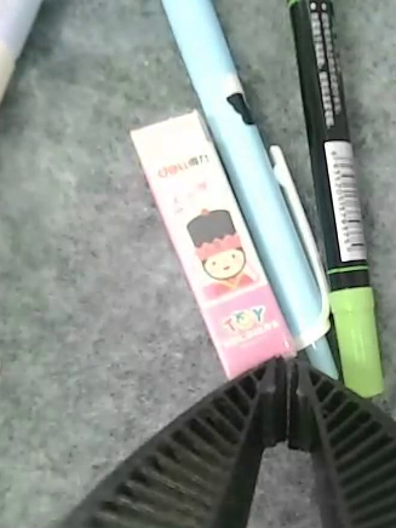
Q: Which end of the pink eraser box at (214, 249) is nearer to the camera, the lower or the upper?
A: lower
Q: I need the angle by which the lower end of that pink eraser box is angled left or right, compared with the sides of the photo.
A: right by 22°
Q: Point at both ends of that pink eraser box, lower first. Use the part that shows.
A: (262, 367) and (162, 121)
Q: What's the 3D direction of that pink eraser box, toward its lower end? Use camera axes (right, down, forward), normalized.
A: x=0.36, y=0.92, z=-0.14
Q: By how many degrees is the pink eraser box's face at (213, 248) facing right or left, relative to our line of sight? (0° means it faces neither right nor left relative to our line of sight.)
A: left by 5°
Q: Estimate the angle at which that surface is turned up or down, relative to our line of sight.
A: up by 8°
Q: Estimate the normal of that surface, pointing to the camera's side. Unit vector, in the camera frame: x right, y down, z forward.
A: x=-0.11, y=-0.11, z=-0.99
